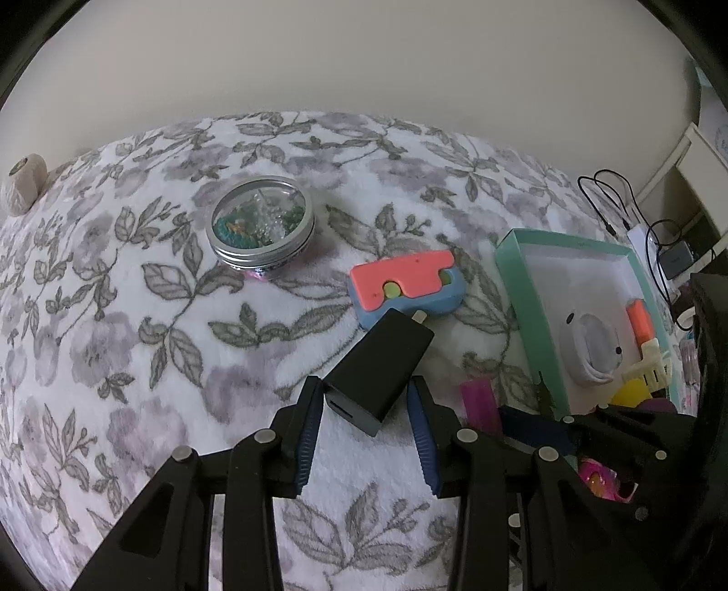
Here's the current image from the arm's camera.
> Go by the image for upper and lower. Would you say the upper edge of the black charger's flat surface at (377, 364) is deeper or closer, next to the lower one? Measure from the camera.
Deeper
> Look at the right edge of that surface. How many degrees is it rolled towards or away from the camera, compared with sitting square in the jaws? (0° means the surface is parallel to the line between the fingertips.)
5° away from the camera
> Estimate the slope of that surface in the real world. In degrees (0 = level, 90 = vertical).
15°
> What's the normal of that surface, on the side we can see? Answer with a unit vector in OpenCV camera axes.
[0.10, -0.68, -0.73]
